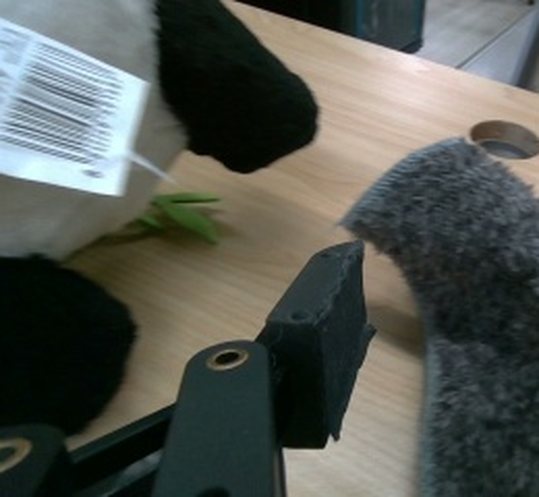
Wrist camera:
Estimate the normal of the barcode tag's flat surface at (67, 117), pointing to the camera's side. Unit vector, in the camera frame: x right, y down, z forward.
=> (0.57, -0.19, -0.80)
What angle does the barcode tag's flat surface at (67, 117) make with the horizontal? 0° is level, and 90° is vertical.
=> 52 degrees.
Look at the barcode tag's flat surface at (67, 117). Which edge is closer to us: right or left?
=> The left edge.
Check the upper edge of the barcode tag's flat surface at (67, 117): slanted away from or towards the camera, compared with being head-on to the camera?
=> Away from the camera.
